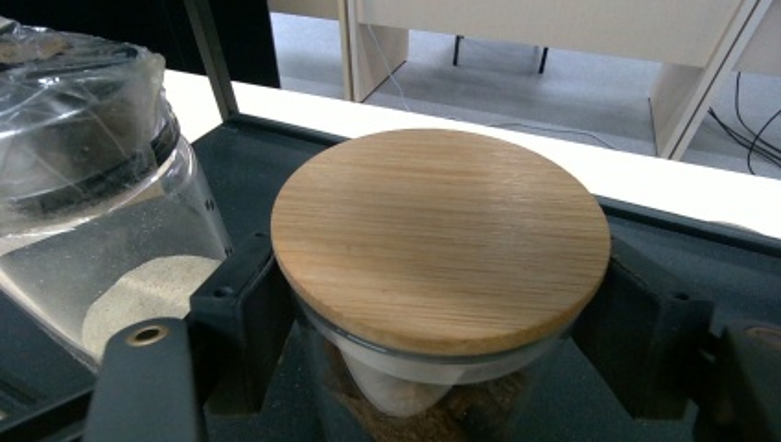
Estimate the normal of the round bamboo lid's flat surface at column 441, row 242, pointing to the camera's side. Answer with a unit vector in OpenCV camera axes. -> [0.01, -0.70, -0.71]
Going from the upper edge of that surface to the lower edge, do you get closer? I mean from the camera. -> Yes.
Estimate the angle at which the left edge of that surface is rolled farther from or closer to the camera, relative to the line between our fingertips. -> 0 degrees.
